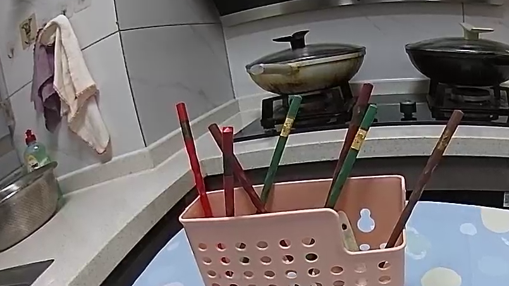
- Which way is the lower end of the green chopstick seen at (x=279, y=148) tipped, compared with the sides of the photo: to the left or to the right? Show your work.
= Ends: lower (x=262, y=203); upper (x=298, y=95)
Result: Left
